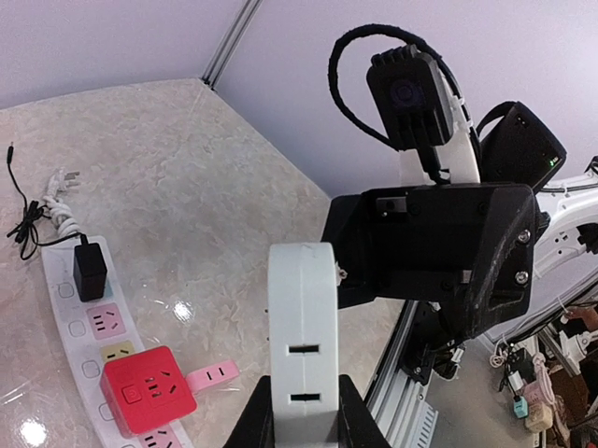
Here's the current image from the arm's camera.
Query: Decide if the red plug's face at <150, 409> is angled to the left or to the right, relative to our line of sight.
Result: right
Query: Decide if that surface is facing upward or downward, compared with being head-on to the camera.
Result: up
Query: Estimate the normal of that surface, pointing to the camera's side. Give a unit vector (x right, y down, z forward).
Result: (0.54, -0.61, -0.57)
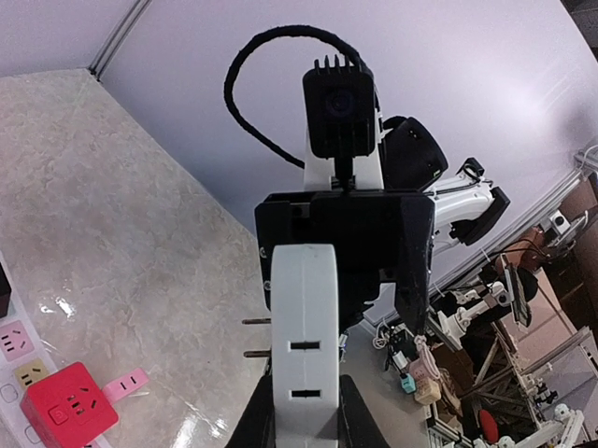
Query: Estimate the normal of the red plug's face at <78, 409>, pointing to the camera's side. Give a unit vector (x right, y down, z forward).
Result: (0.71, -0.61, -0.35)
